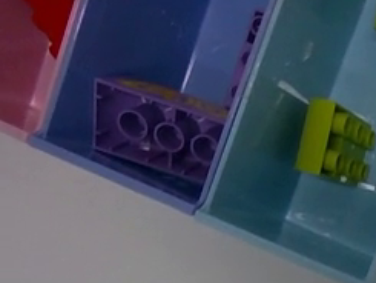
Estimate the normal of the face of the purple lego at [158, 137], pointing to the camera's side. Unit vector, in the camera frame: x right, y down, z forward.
x=-0.38, y=0.13, z=-0.91
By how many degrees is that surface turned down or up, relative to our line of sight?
down by 8°
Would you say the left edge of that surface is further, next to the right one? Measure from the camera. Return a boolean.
true
